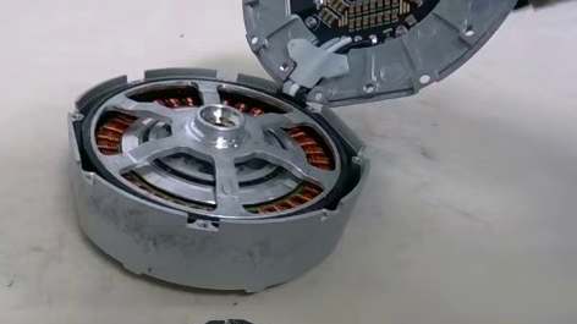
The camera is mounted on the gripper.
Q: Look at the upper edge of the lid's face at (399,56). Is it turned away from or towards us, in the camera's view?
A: Away.
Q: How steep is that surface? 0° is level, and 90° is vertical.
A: 59 deg.
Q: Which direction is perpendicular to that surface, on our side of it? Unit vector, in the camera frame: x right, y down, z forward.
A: [-0.30, -0.16, -0.94]
